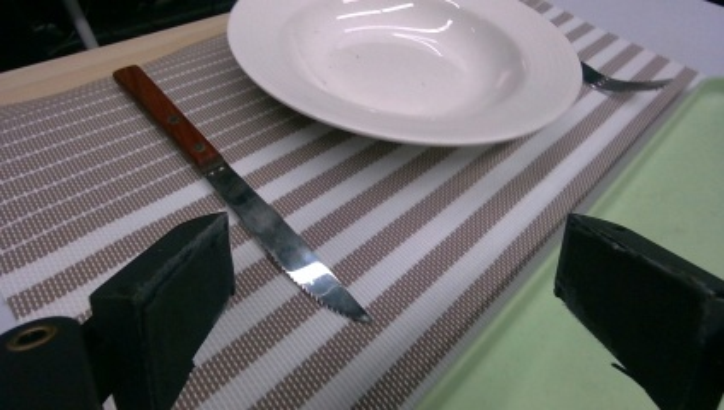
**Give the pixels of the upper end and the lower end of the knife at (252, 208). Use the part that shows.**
(124, 66) and (361, 329)

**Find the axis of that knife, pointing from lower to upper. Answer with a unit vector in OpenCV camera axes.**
[-0.68, -0.64, 0.35]

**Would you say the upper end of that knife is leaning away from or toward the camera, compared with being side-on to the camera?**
Away from the camera

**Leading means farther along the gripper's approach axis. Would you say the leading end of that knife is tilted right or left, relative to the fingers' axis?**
Left

